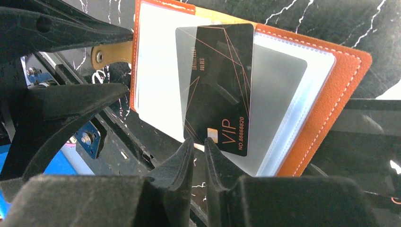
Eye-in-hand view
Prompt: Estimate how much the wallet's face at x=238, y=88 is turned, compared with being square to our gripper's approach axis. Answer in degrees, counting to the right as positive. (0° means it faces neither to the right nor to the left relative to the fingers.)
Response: -35

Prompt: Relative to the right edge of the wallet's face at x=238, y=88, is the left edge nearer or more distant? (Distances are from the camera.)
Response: More distant

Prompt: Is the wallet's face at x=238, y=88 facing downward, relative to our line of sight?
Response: Yes

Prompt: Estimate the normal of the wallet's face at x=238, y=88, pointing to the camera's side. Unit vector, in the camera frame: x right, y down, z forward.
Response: x=-0.51, y=0.33, z=-0.79

